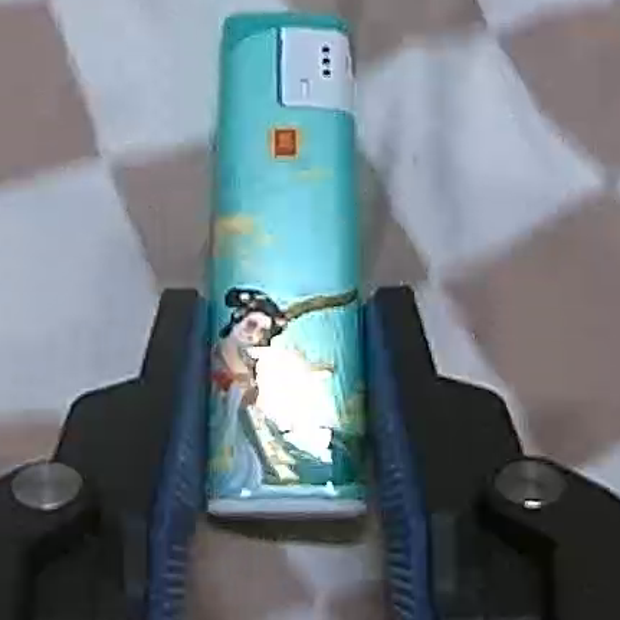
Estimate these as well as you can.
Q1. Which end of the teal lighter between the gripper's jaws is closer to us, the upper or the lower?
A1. Lower.

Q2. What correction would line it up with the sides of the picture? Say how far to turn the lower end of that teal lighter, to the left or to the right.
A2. 0 degrees.

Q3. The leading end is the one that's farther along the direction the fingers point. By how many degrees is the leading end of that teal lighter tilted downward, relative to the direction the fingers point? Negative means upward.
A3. -43

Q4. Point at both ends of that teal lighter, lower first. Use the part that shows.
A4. (287, 517) and (288, 13)

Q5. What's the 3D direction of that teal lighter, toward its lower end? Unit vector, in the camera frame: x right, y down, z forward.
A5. x=0.01, y=0.95, z=-0.31

